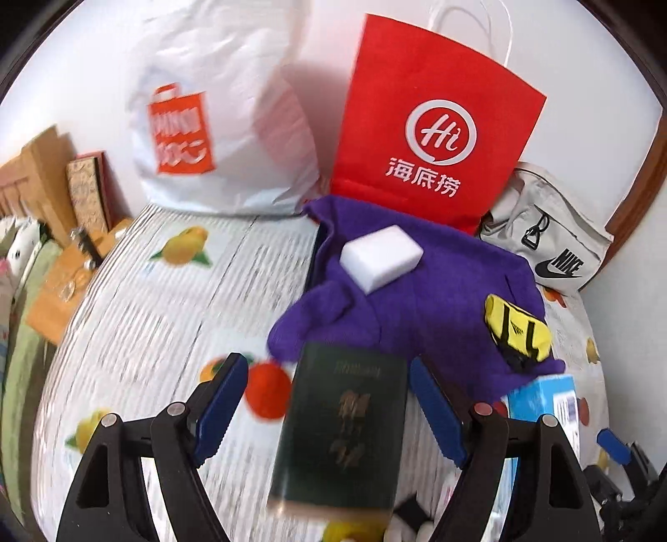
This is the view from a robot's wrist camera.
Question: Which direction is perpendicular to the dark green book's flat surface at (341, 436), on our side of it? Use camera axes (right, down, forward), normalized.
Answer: [0.17, -0.62, -0.77]

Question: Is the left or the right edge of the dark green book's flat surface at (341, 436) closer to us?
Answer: The left edge.

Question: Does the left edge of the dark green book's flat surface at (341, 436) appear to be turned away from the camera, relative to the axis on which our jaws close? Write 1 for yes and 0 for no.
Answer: 0

